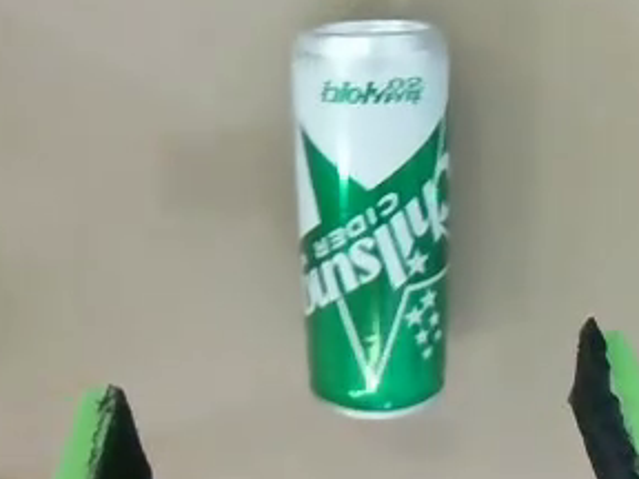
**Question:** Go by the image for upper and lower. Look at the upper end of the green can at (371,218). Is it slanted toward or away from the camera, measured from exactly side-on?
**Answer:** Toward.

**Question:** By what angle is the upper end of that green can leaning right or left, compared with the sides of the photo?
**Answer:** 3° left.

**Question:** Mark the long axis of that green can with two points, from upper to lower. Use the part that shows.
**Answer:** (358,20) and (382,415)

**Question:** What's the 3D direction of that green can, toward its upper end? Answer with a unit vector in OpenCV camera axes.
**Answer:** [-0.08, -0.94, -0.33]

